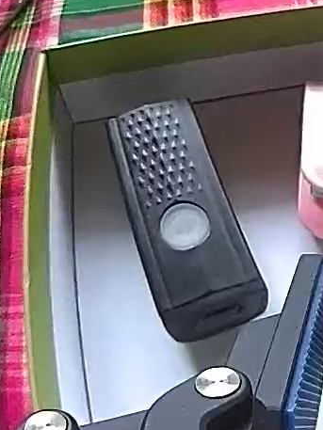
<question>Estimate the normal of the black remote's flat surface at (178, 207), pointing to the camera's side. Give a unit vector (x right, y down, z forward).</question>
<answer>[-0.18, -0.50, -0.85]</answer>
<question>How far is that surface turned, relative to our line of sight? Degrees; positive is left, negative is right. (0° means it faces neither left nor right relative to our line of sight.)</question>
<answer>10</answer>
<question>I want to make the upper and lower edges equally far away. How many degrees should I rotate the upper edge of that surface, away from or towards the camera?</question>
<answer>Turn it 31 degrees towards the camera.</answer>
